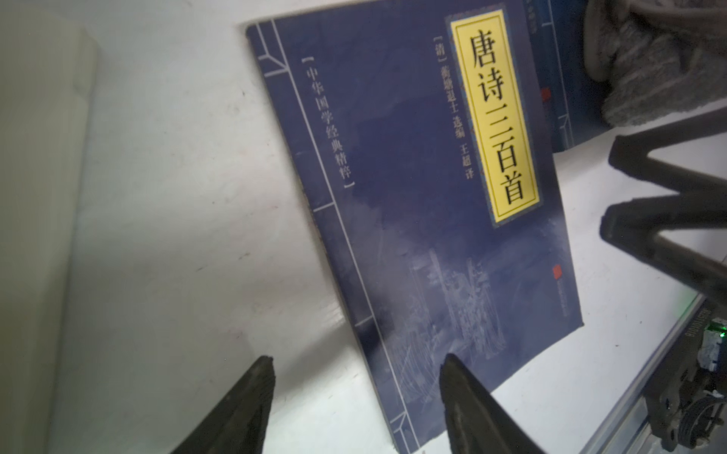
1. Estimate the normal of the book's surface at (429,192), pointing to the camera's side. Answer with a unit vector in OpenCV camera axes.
x=0.34, y=0.09, z=-0.94
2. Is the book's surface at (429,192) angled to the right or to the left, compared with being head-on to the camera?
right
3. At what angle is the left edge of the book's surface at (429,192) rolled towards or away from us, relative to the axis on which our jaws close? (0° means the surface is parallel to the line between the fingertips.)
19° towards
